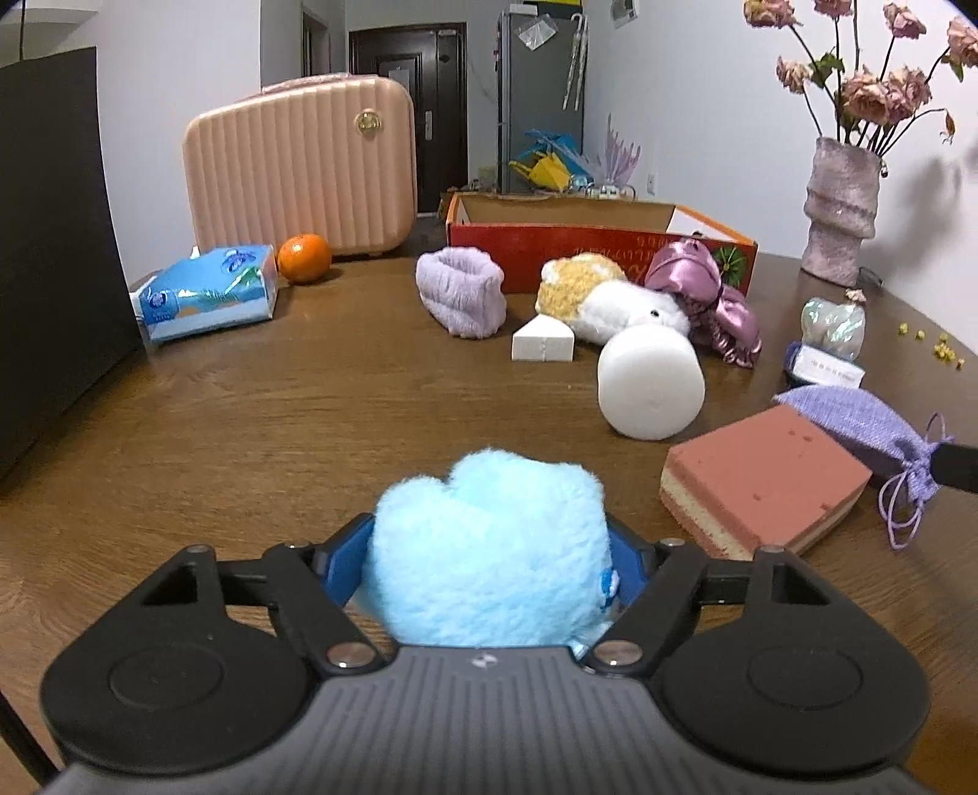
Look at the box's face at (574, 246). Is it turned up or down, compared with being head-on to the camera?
Down.

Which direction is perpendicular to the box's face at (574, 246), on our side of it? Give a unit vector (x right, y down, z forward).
[0.04, 0.58, -0.82]

